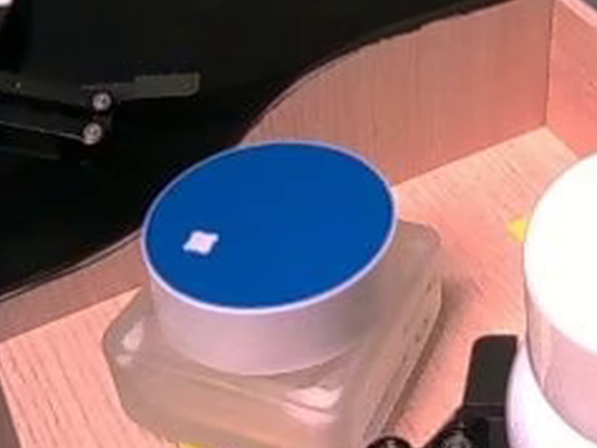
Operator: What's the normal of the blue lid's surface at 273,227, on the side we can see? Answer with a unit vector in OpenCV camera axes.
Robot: [-0.10, -0.71, -0.69]
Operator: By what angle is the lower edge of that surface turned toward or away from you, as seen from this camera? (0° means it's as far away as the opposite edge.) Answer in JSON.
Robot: {"direction": "toward", "degrees": 46}
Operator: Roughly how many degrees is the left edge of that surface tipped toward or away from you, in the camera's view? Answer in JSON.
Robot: {"direction": "away", "degrees": 9}
